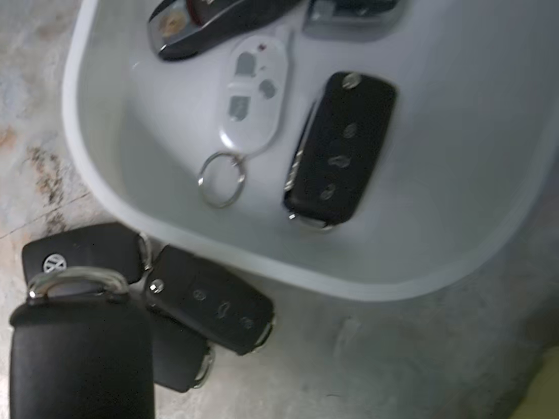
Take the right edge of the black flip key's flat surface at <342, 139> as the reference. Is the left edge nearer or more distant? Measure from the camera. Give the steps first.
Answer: Normal (right, down, forward): [0.27, -0.23, -0.93]
Result: nearer
